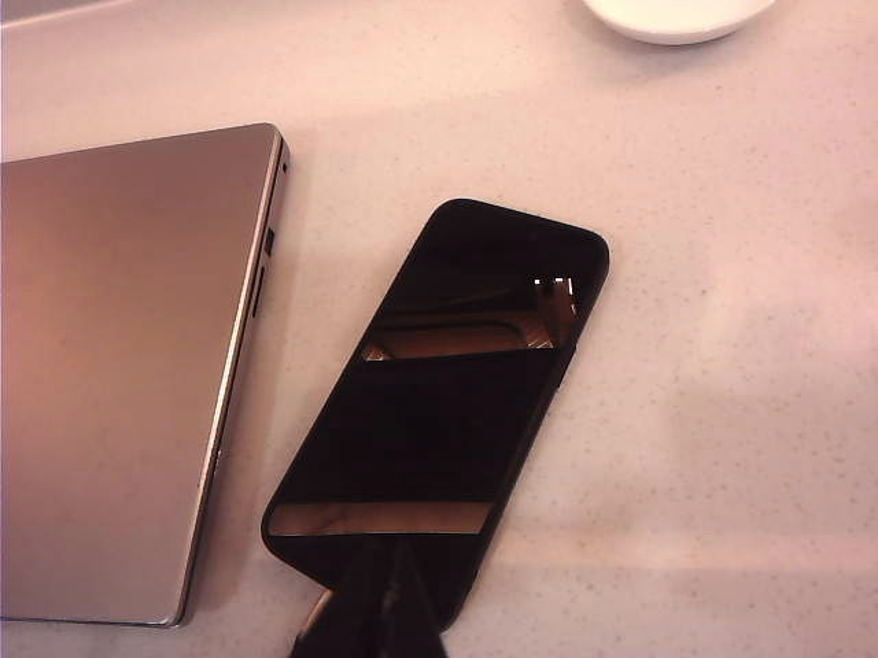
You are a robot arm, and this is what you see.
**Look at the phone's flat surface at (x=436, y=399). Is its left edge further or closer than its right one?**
further

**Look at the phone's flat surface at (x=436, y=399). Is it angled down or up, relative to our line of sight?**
up

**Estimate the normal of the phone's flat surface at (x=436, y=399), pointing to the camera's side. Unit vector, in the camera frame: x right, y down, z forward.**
[-0.23, -0.43, -0.87]

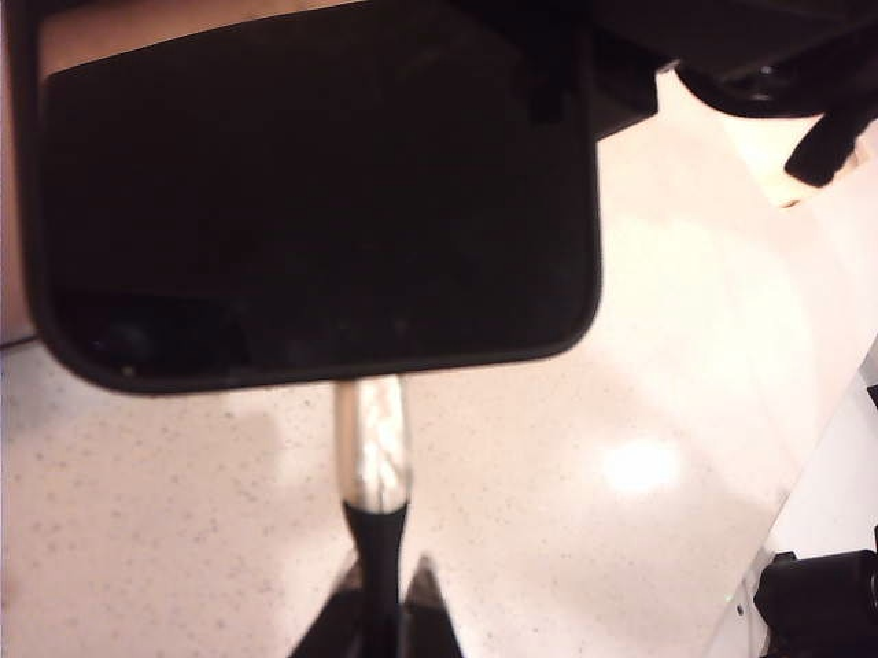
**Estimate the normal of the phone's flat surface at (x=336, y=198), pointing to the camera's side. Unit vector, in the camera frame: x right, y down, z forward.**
[0.36, -0.07, -0.93]

